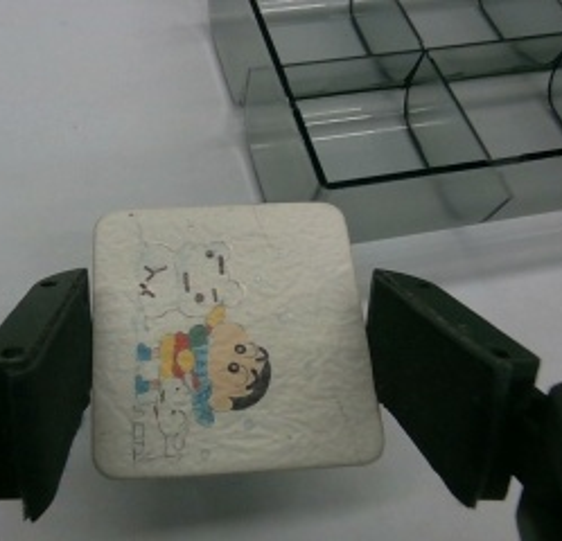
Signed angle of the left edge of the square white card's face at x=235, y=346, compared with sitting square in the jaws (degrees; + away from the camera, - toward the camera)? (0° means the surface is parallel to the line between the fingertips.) 0
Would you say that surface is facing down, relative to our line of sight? No.
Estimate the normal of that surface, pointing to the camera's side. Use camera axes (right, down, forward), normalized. x=0.18, y=-0.30, z=-0.94
